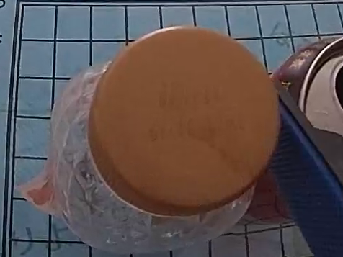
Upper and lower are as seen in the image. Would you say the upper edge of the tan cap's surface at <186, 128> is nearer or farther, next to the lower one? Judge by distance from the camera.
farther
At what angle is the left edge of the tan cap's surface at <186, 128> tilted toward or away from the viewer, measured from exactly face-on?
toward by 12°
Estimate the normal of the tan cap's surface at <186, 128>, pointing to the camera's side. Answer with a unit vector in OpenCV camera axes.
[0.18, -0.18, -0.97]
